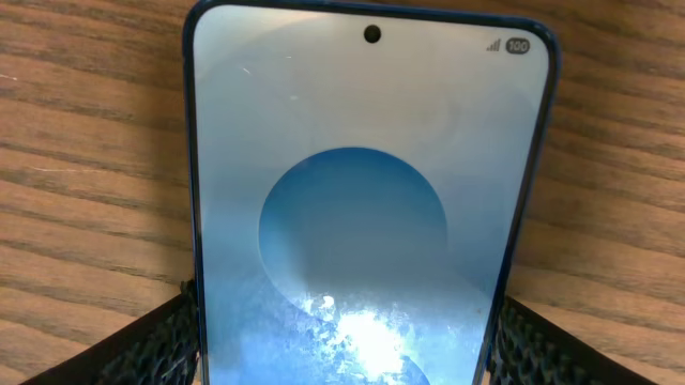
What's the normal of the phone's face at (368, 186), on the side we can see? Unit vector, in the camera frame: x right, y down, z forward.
(-0.01, 0.32, -0.95)

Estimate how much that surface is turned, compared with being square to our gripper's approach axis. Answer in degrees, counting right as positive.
0

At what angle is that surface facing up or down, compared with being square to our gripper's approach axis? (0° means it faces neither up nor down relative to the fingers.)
7° up

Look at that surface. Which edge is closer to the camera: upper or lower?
upper

